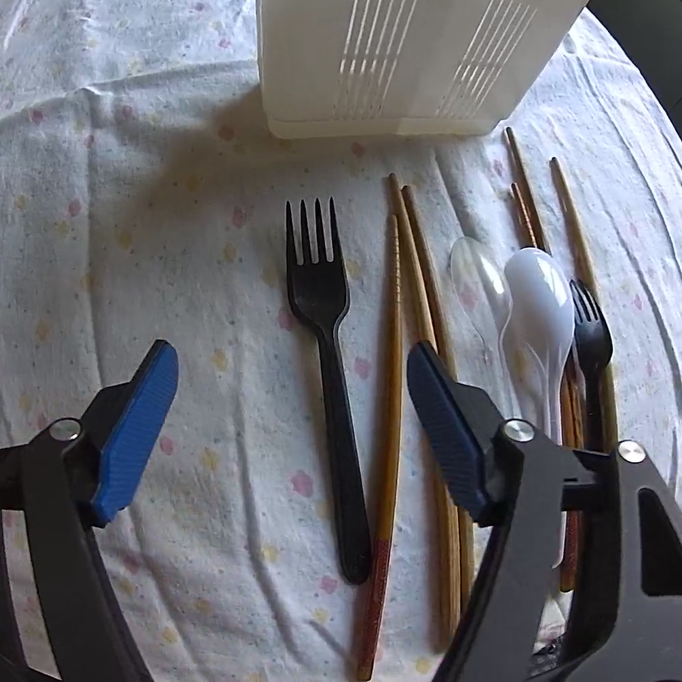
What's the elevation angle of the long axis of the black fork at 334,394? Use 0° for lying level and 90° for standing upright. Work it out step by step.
Ends: lower 357,585; upper 306,199
Axis, upper to lower (right, down, forward): [0.15, 0.98, -0.11]
Up: [0.17, -0.15, -0.97]
Result: 1°

